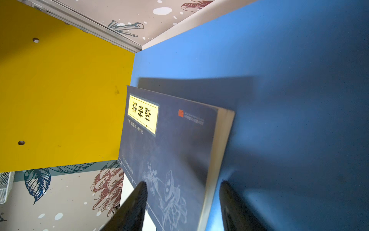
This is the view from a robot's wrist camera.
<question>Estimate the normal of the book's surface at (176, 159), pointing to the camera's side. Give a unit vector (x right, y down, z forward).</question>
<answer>x=-0.74, y=-0.05, z=-0.67</answer>
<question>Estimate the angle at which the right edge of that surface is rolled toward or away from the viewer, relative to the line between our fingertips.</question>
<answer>48° toward</answer>
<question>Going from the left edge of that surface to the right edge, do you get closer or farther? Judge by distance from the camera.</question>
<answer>closer</answer>
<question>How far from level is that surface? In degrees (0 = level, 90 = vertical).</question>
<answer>2°</answer>
